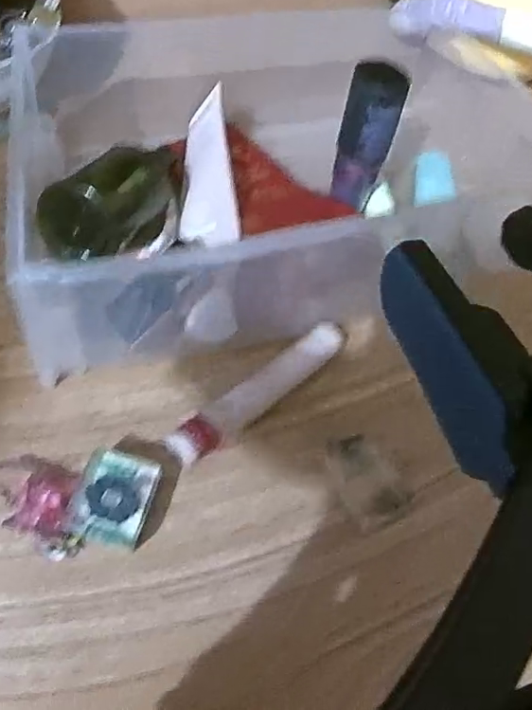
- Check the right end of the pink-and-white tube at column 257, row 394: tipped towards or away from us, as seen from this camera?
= away
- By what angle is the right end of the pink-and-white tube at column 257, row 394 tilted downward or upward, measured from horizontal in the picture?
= up by 37°
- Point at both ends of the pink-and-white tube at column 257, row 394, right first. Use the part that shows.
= column 340, row 328 and column 171, row 454
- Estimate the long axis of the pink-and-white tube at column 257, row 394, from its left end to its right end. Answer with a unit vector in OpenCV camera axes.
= x=0.71, y=-0.53, z=0.47
